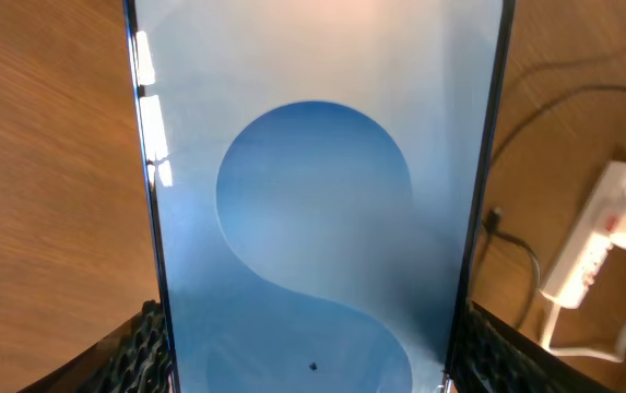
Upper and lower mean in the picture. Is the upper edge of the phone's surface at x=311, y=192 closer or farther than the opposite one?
Closer
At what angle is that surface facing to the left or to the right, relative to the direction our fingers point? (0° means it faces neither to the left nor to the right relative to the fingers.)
Right by 5°
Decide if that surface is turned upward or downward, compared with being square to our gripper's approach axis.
Up
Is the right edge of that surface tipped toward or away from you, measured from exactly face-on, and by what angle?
Away by 4°
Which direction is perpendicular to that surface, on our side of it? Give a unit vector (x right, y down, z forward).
[0.07, 0.26, -0.96]
